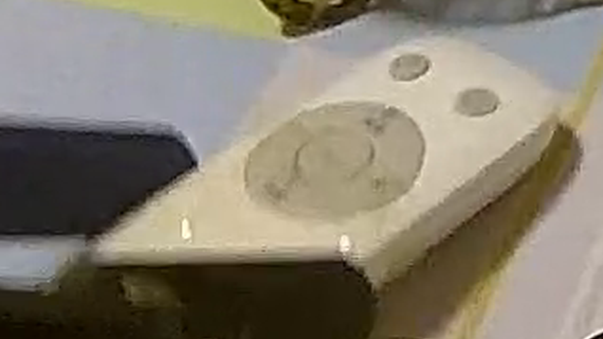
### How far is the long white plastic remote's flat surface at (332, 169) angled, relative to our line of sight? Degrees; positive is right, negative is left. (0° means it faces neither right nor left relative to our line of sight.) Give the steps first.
Normal (right, down, forward): x=-0.09, y=-0.79, z=-0.61
Result: -7

